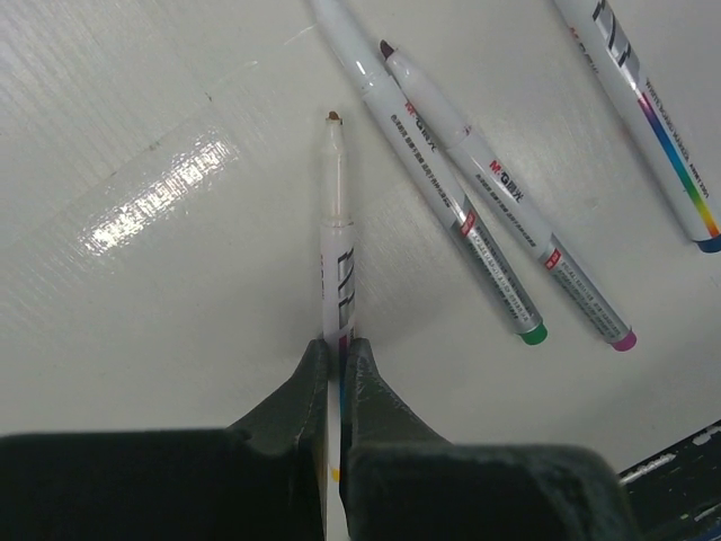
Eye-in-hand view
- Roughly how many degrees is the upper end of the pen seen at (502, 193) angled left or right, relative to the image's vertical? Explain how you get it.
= Ends: upper (379, 44); lower (629, 349)
Result: Left by 39°.
